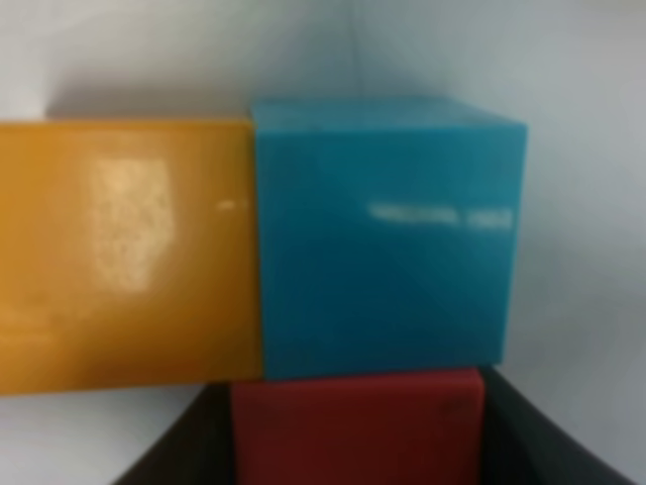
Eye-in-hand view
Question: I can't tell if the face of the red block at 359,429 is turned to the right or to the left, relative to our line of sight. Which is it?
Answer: To the right

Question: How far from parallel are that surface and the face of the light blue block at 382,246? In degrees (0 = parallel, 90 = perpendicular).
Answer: 3 deg

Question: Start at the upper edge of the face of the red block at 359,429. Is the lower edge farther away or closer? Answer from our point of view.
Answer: Farther away

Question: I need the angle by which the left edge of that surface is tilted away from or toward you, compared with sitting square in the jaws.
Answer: Toward me by 3 deg

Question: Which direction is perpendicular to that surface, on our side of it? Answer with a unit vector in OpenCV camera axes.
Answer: [0.08, 0.32, -0.94]

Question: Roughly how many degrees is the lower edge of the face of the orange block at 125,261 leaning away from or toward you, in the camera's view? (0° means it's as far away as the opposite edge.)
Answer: Away from me by 17 deg

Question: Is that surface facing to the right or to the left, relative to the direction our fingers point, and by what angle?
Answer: To the right by 5 deg

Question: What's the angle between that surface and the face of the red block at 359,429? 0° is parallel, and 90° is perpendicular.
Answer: 5 deg

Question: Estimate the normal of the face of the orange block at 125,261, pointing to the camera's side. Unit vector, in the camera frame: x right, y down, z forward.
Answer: [0.11, 0.25, -0.96]

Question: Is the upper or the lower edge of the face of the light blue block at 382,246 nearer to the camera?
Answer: The upper edge

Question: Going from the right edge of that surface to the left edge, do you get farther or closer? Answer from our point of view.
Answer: Closer

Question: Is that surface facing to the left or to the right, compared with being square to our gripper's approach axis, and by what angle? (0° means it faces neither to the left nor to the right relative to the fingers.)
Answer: To the right by 6 deg

